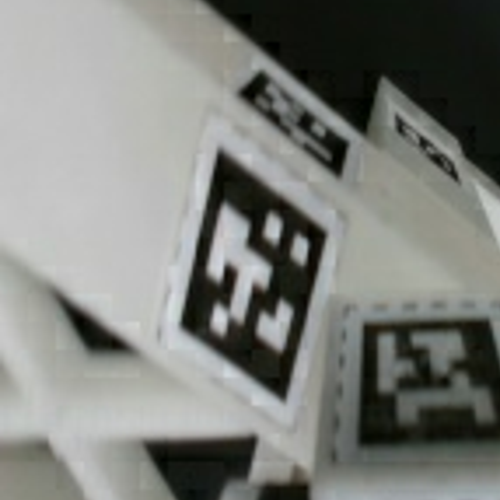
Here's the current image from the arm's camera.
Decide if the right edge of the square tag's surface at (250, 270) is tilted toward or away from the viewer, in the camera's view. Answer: toward
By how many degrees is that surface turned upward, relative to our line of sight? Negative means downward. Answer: -17
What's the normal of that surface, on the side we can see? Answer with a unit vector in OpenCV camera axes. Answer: (-0.28, 0.26, -0.92)
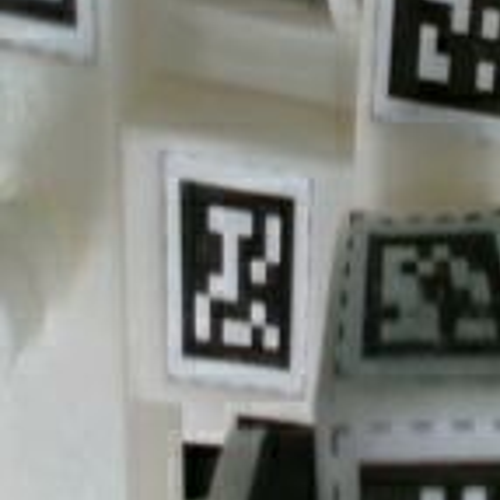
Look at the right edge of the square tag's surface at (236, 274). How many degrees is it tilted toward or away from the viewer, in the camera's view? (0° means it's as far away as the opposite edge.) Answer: toward by 16°
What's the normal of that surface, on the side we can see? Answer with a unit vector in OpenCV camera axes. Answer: (-0.23, 0.42, -0.88)
